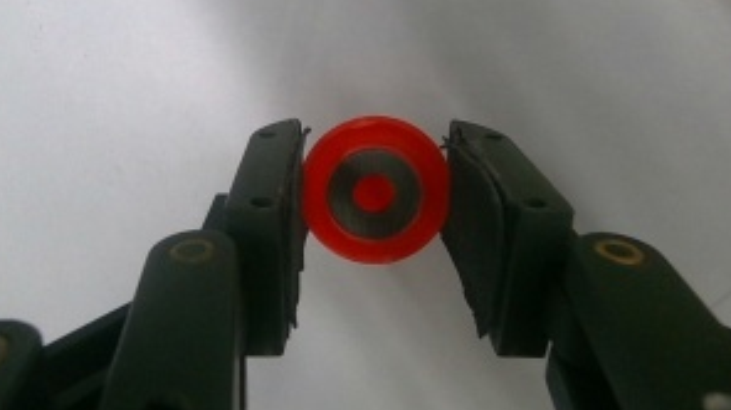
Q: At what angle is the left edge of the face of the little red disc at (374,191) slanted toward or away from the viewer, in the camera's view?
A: 5 deg toward the viewer
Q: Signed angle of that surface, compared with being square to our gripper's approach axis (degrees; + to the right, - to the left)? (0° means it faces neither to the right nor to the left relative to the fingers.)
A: 0
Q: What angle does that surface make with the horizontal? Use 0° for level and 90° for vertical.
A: 11 deg
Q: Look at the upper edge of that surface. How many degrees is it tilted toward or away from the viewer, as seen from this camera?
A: 13 deg toward the viewer
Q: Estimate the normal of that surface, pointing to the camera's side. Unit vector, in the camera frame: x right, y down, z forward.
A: [0.07, 0.25, -0.96]
